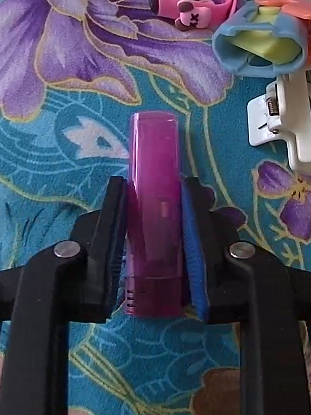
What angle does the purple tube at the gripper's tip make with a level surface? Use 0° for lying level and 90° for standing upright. 1 degree
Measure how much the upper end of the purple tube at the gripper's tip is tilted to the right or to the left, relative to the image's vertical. 0 degrees
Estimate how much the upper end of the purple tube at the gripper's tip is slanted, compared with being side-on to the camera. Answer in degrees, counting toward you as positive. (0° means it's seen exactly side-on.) -9
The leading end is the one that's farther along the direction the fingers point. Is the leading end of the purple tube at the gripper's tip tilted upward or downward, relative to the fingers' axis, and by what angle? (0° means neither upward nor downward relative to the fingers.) Up by 47 degrees
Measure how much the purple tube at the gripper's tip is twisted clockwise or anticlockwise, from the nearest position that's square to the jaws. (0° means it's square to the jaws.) 0 degrees
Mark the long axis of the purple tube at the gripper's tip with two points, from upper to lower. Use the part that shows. [154, 111] and [153, 318]
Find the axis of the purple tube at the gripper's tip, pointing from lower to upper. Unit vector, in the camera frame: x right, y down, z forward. x=0.00, y=-0.99, z=0.16
